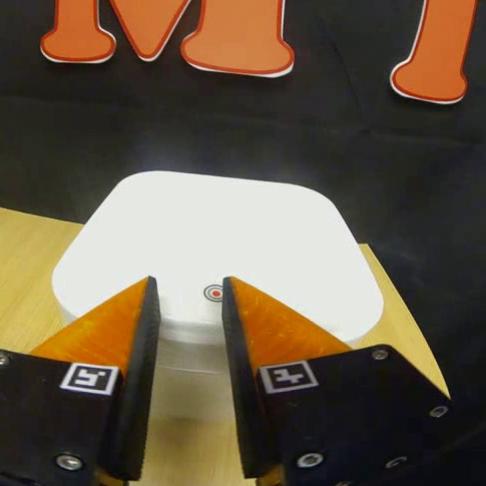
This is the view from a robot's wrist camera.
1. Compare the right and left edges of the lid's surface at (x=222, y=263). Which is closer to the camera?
left
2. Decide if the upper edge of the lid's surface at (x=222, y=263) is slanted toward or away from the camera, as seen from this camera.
away
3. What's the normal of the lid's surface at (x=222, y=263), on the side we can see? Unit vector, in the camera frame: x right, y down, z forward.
[0.13, -0.76, -0.64]
